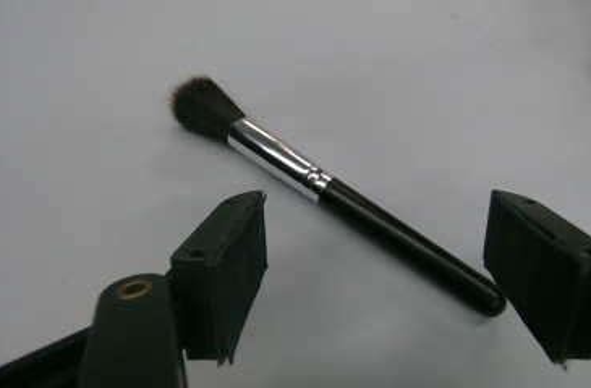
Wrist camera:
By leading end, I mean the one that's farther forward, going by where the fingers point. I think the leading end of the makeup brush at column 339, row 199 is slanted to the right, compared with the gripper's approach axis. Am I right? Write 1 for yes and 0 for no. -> 0
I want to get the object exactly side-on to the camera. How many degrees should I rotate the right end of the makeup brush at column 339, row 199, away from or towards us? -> turn it away from us by 16 deg
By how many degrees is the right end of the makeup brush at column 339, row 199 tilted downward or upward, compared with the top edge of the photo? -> down by 34 deg
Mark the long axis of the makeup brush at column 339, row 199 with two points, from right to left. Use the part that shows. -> column 503, row 309 and column 175, row 90
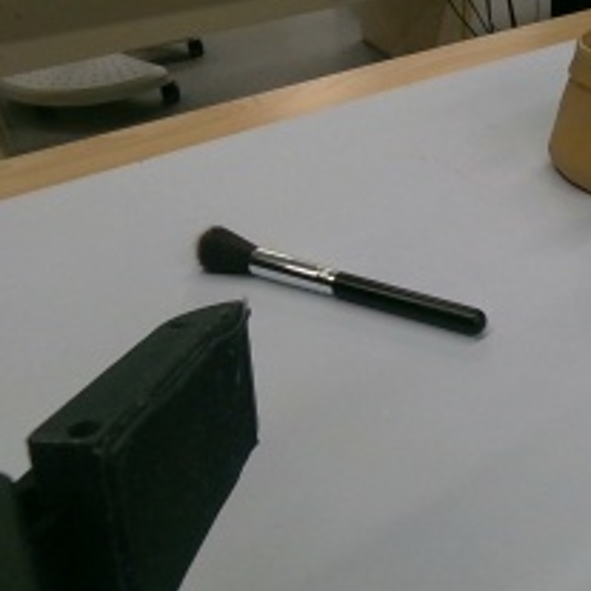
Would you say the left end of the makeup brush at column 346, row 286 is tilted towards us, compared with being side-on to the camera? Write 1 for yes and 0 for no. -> 0
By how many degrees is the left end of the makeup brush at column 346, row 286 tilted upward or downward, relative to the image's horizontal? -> up by 16 deg
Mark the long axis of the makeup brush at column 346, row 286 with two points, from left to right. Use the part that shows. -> column 198, row 244 and column 484, row 325
